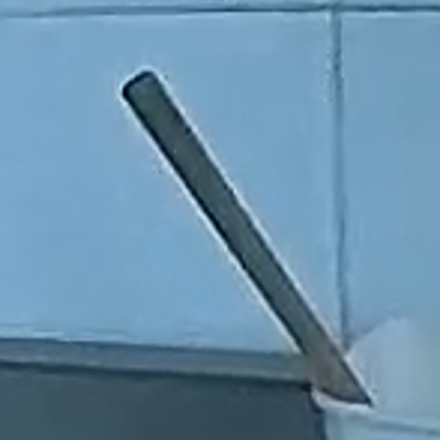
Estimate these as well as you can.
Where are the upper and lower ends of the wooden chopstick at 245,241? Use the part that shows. 133,73 and 359,409
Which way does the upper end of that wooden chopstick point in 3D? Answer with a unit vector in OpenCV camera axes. [-0.53, -0.77, -0.37]
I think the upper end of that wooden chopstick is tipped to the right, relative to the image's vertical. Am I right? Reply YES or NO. NO
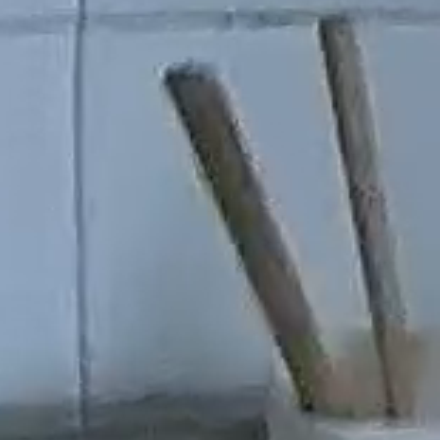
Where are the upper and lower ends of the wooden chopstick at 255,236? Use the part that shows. 184,63 and 326,409
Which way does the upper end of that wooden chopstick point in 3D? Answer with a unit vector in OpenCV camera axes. [-0.32, -0.76, -0.56]
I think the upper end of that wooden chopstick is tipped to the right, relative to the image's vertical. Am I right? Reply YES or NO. NO
